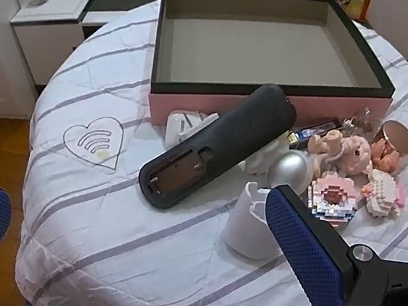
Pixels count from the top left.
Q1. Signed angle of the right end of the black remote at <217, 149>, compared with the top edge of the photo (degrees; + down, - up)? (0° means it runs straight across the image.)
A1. -35

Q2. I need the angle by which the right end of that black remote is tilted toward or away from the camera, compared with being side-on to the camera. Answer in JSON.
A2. {"direction": "toward", "degrees": 2}

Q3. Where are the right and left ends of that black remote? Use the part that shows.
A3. <287, 98> and <145, 197>

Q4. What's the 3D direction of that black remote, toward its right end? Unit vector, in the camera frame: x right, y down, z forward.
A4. x=0.83, y=-0.56, z=-0.07

